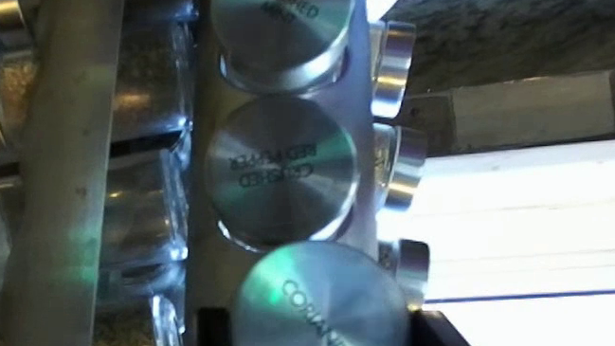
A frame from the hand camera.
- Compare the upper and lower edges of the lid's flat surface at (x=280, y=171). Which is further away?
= the upper edge
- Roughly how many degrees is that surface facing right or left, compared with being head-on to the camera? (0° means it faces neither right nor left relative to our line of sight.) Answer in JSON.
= {"direction": "none", "degrees": 0}
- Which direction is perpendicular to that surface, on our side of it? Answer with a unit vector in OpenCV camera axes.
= (0.03, -0.31, -0.95)
